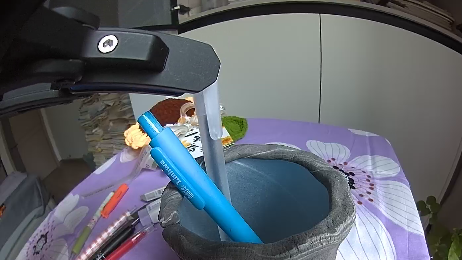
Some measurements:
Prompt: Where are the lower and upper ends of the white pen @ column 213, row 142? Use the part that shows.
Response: column 222, row 202 and column 206, row 82

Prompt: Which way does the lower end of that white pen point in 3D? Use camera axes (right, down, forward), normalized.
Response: x=0.10, y=0.97, z=0.21

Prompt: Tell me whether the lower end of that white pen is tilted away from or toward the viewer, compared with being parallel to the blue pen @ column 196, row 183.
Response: away

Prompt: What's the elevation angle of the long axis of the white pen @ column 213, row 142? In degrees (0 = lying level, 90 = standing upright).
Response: 83°

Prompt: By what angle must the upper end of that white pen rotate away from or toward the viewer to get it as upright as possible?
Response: turn it toward the viewer by 6°

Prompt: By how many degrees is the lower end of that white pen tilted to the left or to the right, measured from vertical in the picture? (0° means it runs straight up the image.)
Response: right by 8°

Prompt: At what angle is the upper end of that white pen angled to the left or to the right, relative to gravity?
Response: right by 3°

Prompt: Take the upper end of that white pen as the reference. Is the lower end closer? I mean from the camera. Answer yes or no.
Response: no

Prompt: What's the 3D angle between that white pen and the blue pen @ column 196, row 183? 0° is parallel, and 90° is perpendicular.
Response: 30°

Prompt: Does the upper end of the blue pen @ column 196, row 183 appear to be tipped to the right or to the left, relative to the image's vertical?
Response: left

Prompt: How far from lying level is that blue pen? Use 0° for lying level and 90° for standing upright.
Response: 60°

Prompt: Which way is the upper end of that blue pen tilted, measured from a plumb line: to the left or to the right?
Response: left

